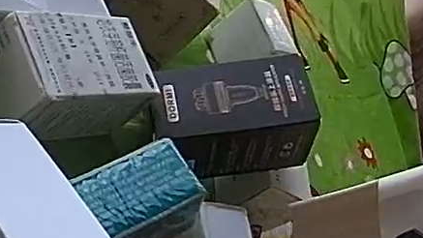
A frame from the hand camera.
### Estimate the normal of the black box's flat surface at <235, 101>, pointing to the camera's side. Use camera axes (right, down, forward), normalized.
x=0.11, y=-0.54, z=-0.84

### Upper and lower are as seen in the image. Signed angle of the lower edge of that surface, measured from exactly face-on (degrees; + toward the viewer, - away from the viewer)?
34

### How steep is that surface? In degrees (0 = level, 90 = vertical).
39 degrees

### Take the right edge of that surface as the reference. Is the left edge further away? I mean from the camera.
no

